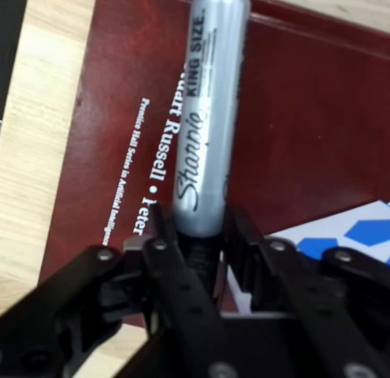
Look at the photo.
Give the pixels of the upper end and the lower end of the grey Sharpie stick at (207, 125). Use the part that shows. (219, 0) and (196, 237)
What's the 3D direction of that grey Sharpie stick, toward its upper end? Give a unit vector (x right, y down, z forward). x=0.09, y=-0.96, z=-0.26
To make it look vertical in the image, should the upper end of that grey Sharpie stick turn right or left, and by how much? turn it left by 6 degrees
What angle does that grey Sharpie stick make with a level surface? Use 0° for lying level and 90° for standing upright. 5 degrees
